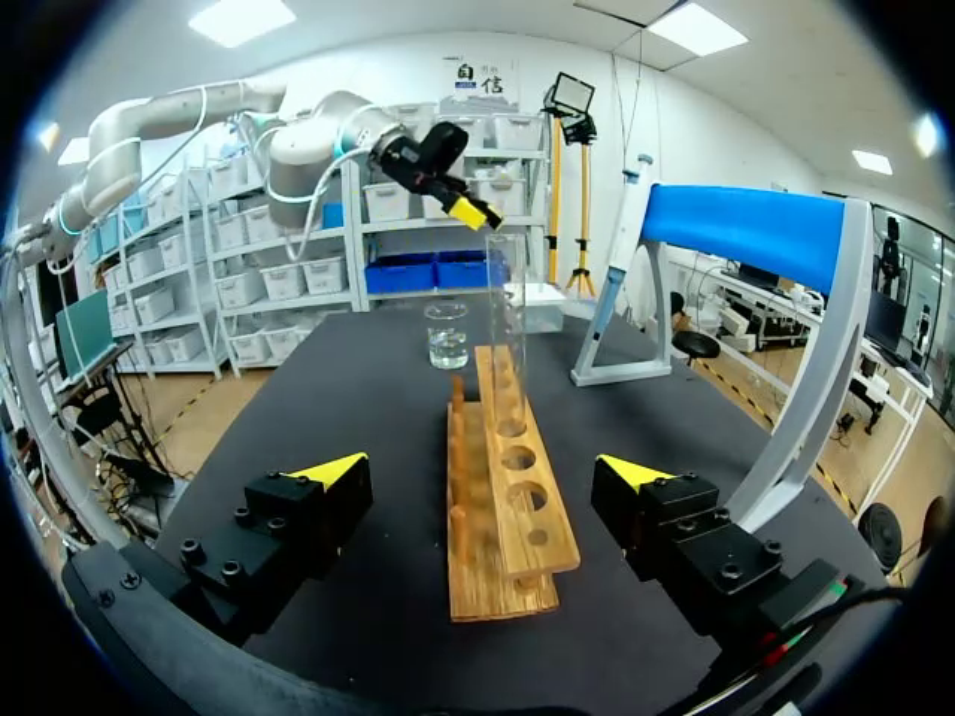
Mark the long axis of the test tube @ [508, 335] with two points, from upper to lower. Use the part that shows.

[505, 234] and [509, 436]

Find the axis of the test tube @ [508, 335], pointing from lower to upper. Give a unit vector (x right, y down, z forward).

(-0.06, -0.92, -0.38)

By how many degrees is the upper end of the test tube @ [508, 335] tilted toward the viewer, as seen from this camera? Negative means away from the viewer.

21

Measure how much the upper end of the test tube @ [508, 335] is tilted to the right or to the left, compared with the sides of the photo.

Left by 1 degree

